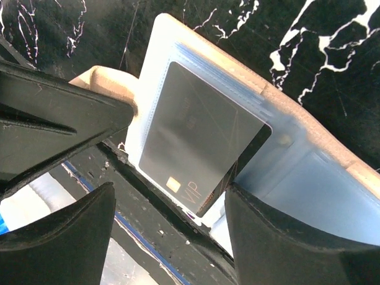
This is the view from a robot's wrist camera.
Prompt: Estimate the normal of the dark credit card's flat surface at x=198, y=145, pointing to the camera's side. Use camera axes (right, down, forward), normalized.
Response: (-0.50, 0.44, -0.74)

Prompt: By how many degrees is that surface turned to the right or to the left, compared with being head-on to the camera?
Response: To the left by 33 degrees.

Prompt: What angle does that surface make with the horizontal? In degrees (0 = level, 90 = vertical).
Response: 6 degrees.

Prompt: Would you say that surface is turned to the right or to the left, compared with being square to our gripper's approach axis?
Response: To the left.

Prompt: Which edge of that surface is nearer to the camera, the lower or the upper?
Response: The upper edge.

